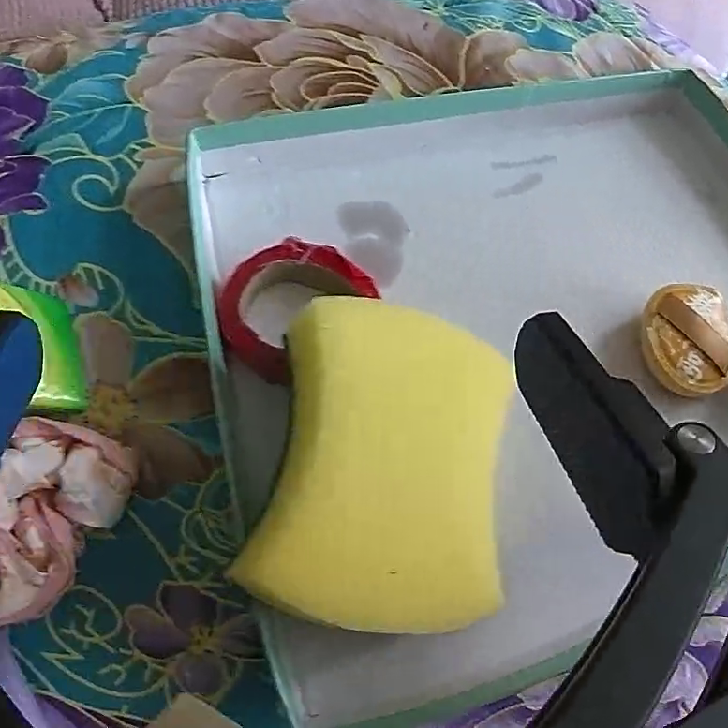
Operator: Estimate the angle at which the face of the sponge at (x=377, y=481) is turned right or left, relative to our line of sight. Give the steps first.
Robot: Normal (right, down, forward): (0.49, -0.20, -0.85)
Result: Right by 31°
